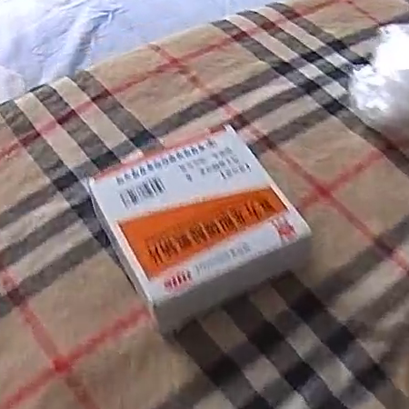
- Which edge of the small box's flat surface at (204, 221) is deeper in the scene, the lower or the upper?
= The upper edge.
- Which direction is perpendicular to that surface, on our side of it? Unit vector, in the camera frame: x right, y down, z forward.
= (0.00, -0.61, -0.80)
